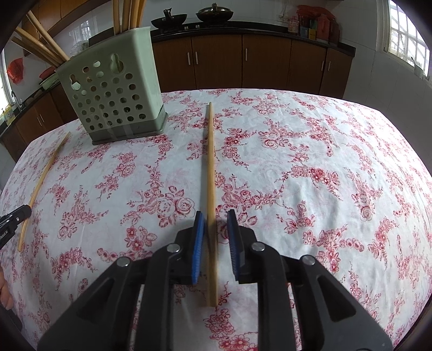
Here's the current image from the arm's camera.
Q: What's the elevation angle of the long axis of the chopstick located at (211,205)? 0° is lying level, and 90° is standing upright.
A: 0°
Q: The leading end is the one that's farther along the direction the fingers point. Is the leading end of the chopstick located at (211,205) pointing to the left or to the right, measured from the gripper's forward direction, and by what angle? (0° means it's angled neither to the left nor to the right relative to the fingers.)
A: 2° left
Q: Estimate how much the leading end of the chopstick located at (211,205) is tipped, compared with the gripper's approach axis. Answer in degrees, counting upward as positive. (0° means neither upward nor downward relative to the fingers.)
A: 36
